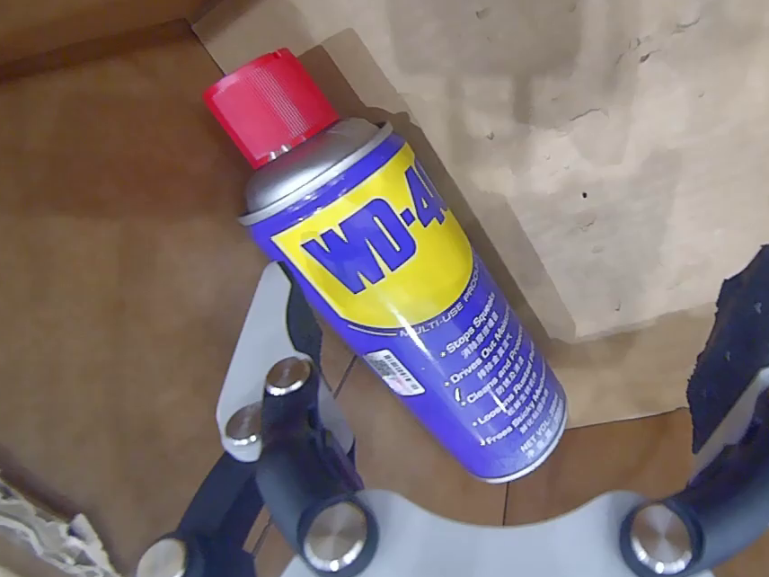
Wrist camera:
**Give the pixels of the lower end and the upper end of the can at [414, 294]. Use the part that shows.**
[542, 461] and [282, 117]

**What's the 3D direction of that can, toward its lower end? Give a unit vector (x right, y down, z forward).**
[0.57, 0.74, 0.35]

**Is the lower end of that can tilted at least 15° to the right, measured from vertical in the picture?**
Yep

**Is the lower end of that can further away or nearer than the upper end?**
Further away

